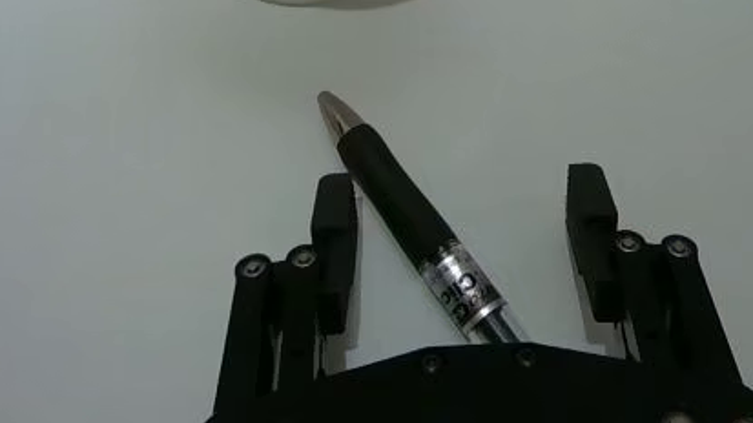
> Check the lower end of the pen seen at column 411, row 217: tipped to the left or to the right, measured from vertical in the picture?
Right
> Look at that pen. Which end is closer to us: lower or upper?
Lower
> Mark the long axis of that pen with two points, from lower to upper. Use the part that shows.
column 509, row 354 and column 322, row 92
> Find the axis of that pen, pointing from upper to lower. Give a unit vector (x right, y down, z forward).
[0.53, 0.75, -0.40]
